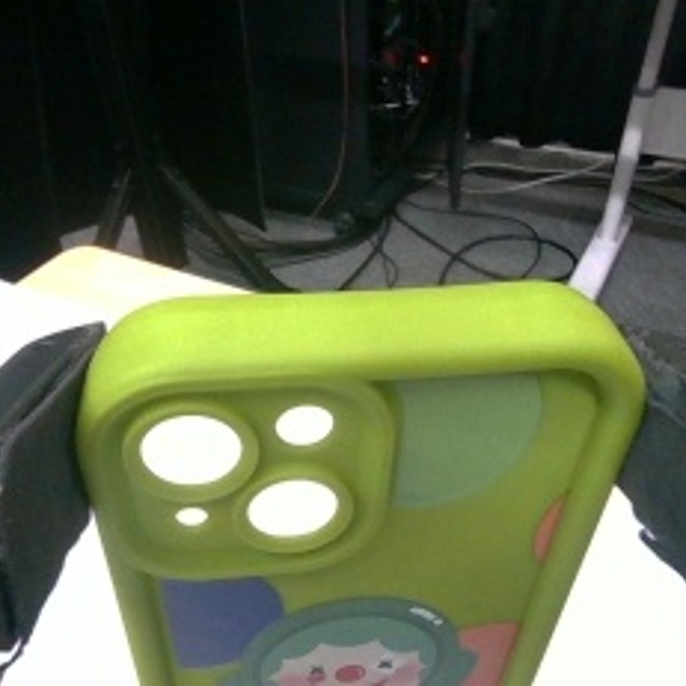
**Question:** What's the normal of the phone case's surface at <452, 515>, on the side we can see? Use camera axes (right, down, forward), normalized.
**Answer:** [0.16, 0.50, -0.85]

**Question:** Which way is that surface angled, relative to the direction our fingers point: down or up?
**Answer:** down

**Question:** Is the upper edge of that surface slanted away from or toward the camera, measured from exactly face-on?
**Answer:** toward

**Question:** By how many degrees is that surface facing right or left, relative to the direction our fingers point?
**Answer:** 5° right

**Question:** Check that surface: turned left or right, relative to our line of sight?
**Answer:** right

